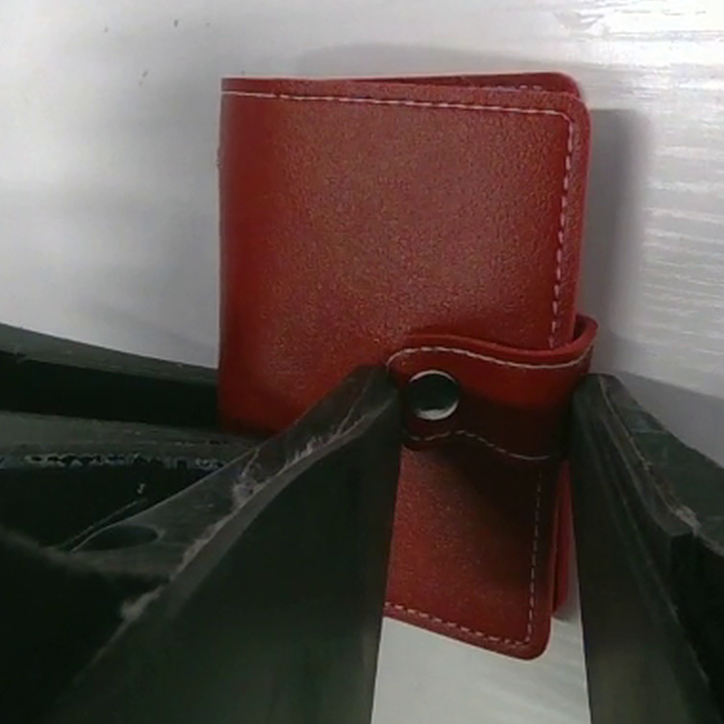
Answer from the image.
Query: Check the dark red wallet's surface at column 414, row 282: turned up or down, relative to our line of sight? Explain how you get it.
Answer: Normal (right, down, forward): (-0.49, 0.28, -0.83)
Result: Down
